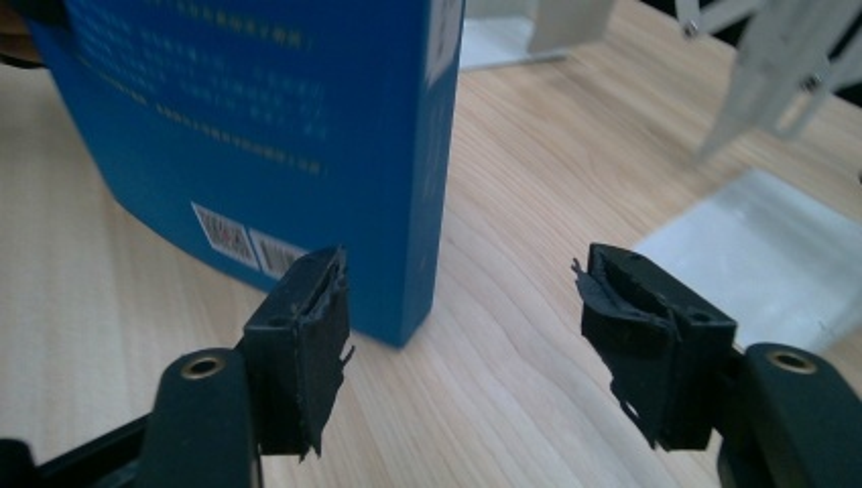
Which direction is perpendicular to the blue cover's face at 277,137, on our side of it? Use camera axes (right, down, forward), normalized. x=-0.42, y=0.58, z=-0.70
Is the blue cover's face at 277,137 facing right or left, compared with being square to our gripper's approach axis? left
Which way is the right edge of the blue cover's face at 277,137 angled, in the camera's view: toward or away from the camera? toward
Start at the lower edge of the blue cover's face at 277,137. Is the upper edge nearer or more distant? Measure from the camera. nearer
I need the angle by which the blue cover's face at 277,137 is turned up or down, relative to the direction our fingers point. 22° down
